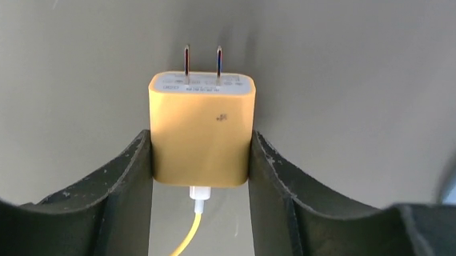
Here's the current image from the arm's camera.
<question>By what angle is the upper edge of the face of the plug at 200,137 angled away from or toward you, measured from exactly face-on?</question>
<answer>27° toward.</answer>
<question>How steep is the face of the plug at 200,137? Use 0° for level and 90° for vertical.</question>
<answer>0°.</answer>
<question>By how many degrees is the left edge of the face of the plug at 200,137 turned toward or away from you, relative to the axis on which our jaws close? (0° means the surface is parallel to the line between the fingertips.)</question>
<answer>1° away.</answer>
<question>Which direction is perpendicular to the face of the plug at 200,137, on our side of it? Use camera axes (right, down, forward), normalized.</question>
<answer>[0.04, 0.43, -0.90]</answer>
